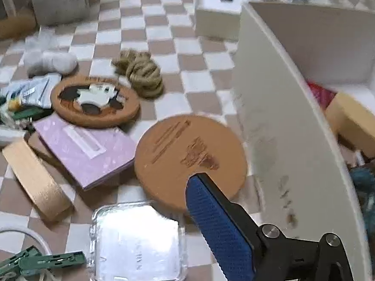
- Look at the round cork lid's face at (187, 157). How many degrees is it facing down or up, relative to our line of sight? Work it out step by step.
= Normal (right, down, forward): (0.11, -0.62, -0.78)
Result: up by 35 degrees
